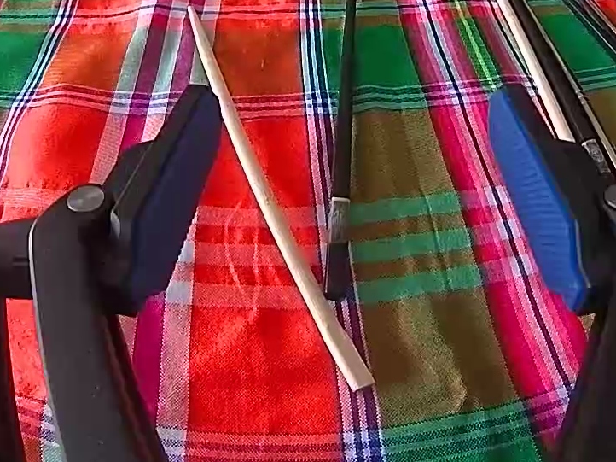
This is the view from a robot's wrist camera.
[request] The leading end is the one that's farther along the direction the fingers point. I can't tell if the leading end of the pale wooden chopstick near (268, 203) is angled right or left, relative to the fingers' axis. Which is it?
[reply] left
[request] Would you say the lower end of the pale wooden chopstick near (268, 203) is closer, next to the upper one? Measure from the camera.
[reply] yes
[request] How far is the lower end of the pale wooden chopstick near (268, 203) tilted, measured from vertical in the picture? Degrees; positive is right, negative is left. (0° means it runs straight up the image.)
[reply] 25
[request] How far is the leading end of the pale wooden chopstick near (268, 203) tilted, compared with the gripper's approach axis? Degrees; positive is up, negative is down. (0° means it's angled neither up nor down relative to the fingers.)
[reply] 15
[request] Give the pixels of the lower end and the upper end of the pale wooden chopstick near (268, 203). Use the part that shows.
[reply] (364, 388) and (189, 6)
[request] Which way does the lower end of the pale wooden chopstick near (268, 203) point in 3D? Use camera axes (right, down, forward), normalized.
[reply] [0.38, 0.79, -0.47]
